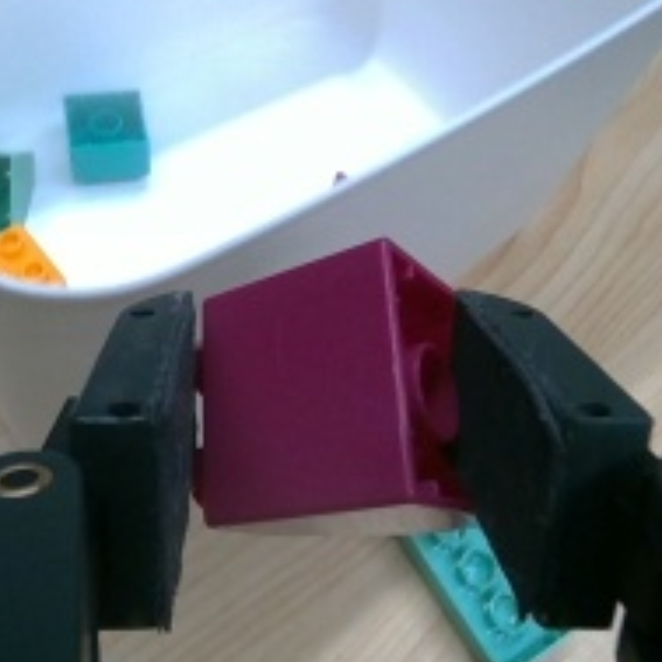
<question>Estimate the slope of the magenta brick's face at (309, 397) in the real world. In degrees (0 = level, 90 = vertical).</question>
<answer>40 degrees</answer>
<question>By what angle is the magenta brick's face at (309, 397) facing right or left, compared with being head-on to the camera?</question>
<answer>28 degrees left</answer>
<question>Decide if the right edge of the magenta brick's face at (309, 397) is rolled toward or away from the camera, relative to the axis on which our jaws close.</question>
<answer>Toward the camera</answer>
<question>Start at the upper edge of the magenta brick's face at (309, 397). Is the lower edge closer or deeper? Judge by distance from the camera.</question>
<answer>Closer</answer>
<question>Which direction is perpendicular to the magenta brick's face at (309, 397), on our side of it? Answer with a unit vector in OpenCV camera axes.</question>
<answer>x=-0.44, y=-0.25, z=-0.86</answer>
